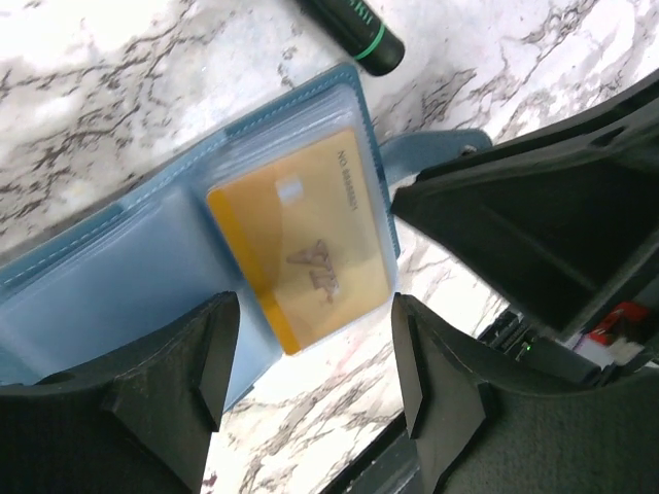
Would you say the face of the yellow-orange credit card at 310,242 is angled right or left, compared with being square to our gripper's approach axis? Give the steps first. Normal (right, down, forward): (0.45, 0.46, -0.77)
Fingers: (0.00, -0.76, 0.65)
Result: right
